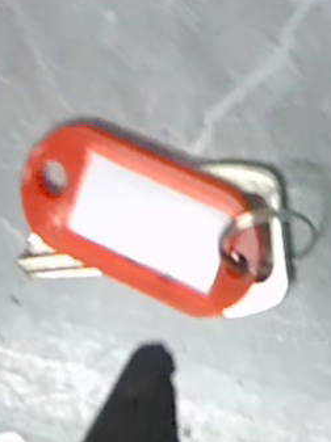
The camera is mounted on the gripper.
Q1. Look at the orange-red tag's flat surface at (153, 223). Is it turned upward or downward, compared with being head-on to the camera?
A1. Down

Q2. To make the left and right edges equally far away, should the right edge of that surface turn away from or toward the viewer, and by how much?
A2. Turn it away from the viewer by 19 degrees

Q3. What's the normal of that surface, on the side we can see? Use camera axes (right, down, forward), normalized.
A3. (-0.31, 0.18, -0.93)

